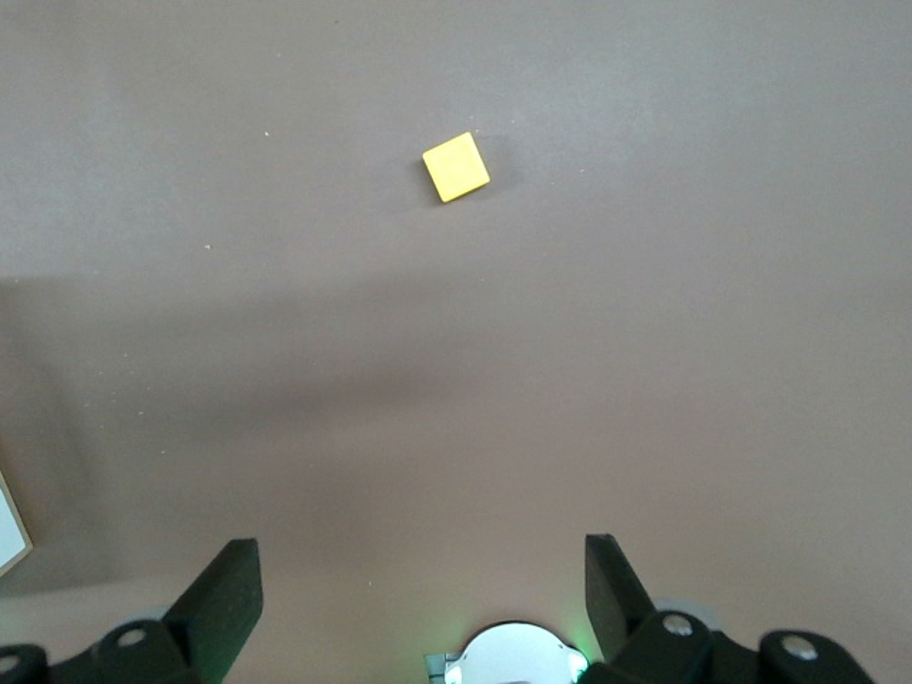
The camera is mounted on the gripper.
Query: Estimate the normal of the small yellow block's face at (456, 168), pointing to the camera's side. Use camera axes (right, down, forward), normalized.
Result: (-0.08, 0.32, -0.95)
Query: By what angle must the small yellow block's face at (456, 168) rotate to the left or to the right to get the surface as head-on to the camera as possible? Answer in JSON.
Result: {"turn": "right", "degrees": 4}
